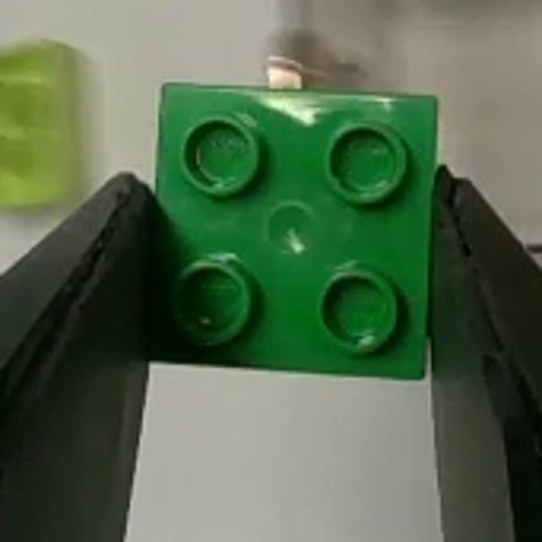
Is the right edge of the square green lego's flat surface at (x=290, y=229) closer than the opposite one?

Yep

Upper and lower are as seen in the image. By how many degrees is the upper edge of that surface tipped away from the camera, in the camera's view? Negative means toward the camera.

-6

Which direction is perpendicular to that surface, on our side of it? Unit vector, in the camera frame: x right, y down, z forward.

[-0.17, 0.14, -0.98]

